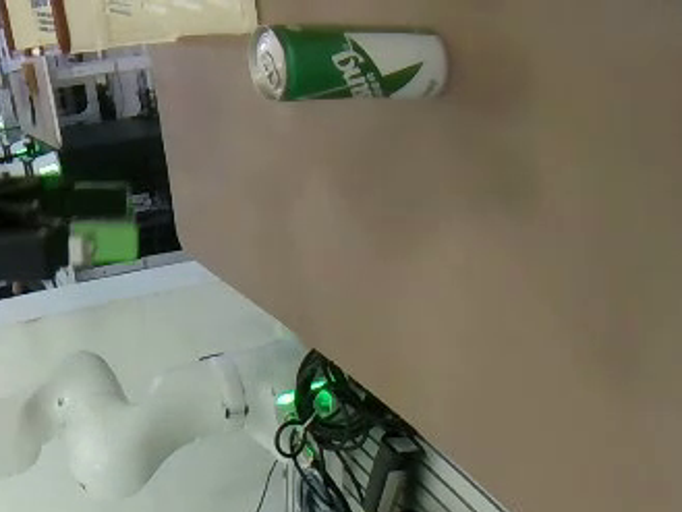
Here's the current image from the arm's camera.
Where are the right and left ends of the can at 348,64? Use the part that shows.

446,69 and 249,63

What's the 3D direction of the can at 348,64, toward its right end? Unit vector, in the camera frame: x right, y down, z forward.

x=0.88, y=-0.09, z=0.46

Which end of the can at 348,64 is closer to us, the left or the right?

left

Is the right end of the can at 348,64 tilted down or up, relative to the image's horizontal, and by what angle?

down by 2 degrees

